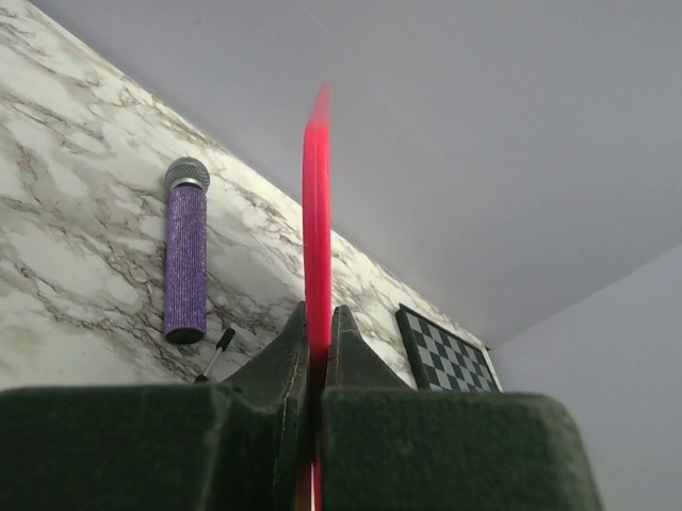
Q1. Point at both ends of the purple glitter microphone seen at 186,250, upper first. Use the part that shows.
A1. 188,157 and 184,343

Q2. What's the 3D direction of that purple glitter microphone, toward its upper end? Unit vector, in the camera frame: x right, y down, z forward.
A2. (-0.20, -0.79, 0.58)

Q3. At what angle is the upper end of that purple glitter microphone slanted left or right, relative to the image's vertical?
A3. 1° right.

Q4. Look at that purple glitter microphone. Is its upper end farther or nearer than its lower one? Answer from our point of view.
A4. Farther.

